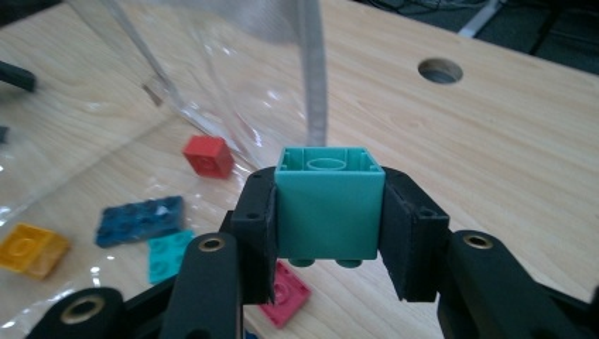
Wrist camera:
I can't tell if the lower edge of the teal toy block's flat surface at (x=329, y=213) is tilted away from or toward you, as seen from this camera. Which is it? away
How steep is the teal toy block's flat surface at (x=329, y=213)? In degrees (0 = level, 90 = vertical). 49 degrees
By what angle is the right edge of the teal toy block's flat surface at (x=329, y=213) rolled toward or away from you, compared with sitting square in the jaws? toward by 2 degrees
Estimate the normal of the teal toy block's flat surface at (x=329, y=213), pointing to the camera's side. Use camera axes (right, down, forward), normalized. (-0.03, 0.23, -0.97)
